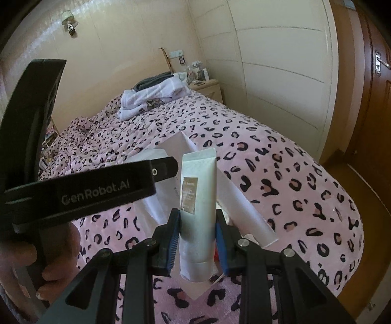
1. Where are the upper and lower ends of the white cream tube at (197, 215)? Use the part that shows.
(198, 147) and (196, 282)
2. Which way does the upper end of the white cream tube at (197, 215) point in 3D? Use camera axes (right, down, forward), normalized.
x=0.01, y=-1.00, z=0.09
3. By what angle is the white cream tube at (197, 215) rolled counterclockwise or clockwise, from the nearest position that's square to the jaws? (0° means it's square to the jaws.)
clockwise by 1 degree
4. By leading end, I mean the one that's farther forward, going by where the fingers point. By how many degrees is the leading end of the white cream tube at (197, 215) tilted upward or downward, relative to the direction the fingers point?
upward by 73 degrees
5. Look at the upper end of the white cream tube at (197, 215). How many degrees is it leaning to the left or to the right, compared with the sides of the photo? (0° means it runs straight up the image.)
to the right by 1 degree
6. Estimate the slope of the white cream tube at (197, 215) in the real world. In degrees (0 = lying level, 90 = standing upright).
36 degrees
